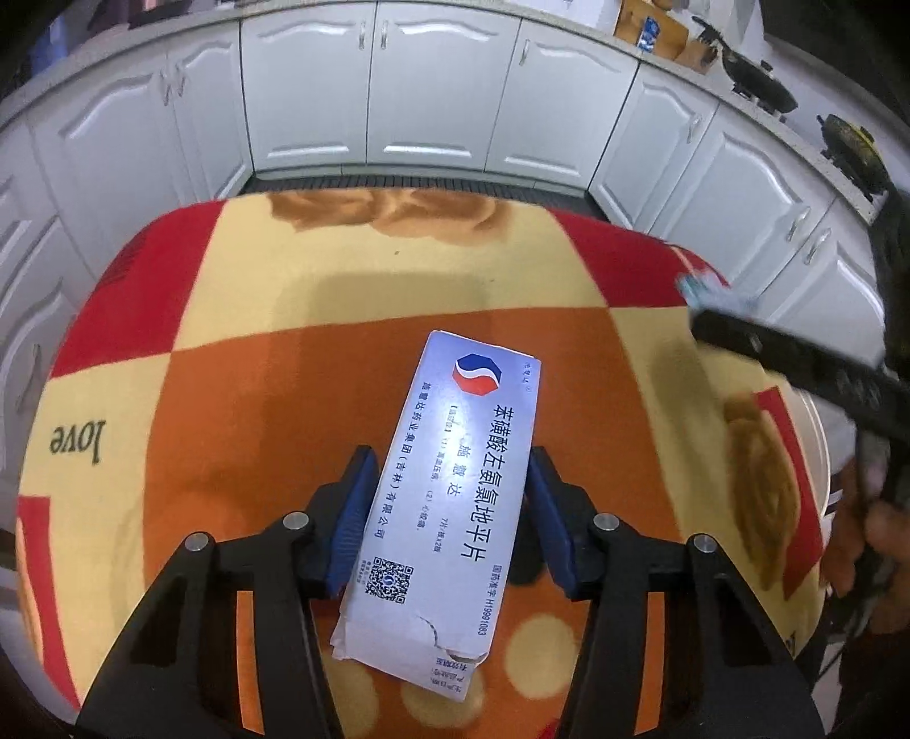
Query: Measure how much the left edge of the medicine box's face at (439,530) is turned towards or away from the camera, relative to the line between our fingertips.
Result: Towards by 3 degrees
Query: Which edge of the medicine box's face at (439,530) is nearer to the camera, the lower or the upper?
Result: Lower
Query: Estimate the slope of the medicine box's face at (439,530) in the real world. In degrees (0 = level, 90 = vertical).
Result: 11 degrees
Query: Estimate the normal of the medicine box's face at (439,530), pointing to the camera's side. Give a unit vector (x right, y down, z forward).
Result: x=0.08, y=-0.67, z=-0.74
